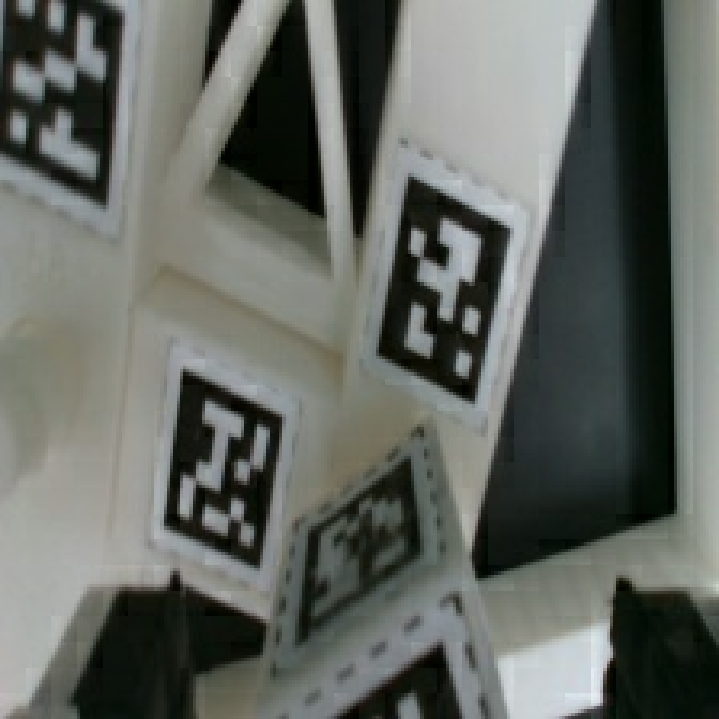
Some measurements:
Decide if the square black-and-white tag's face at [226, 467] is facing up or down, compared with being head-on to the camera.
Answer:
Down
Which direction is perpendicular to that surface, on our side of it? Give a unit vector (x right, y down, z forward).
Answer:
(0.00, 0.30, -0.95)
